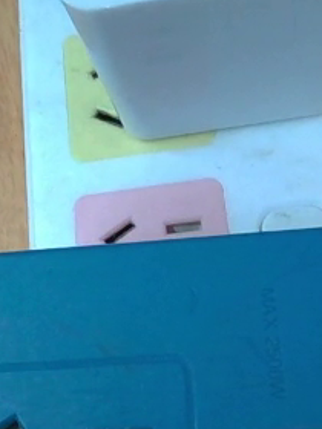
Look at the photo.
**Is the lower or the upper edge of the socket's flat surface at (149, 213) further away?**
upper

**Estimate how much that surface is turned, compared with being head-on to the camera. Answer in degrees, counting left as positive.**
8

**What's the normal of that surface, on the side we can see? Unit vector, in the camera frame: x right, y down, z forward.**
x=-0.12, y=-0.28, z=-0.95

